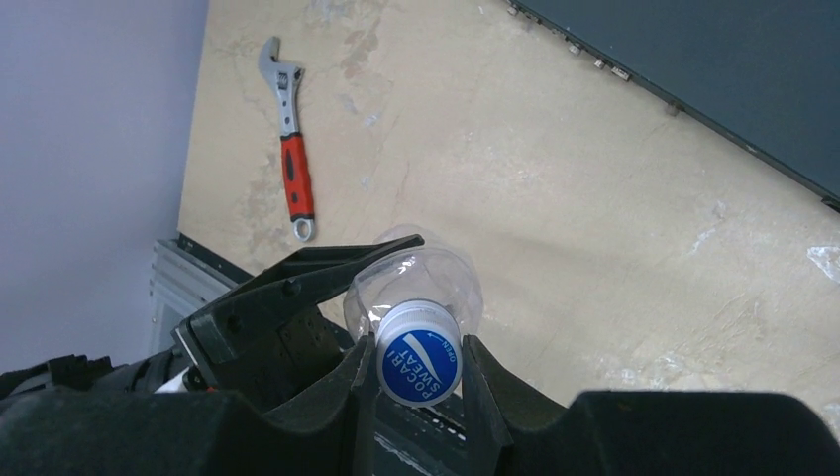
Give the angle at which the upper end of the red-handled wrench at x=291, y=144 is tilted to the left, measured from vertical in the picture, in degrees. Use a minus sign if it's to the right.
8
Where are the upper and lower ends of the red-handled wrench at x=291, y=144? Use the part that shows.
x=276, y=37 and x=305, y=241
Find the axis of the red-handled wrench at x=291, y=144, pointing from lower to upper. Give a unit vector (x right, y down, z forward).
[-0.15, -0.99, 0.02]
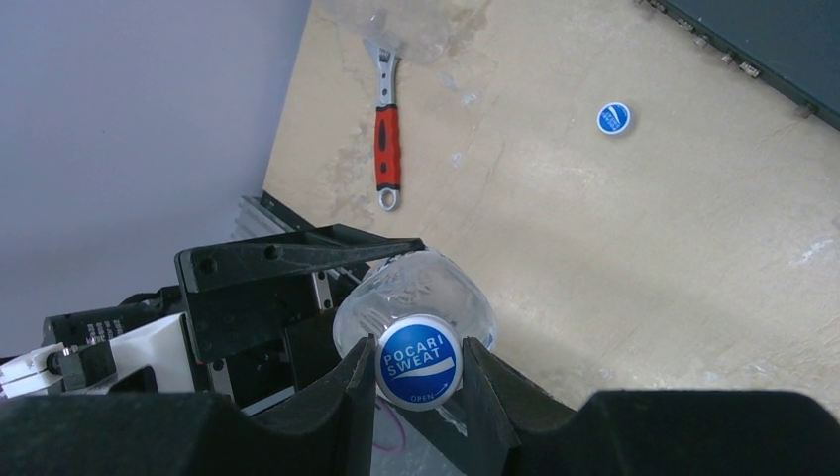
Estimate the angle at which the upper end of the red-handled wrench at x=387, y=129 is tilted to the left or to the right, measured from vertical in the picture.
to the left by 1°
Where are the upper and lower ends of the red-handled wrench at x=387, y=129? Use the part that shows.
x=385, y=40 and x=388, y=210
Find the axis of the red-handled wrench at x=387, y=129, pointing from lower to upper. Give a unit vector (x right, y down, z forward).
[-0.02, -1.00, 0.00]
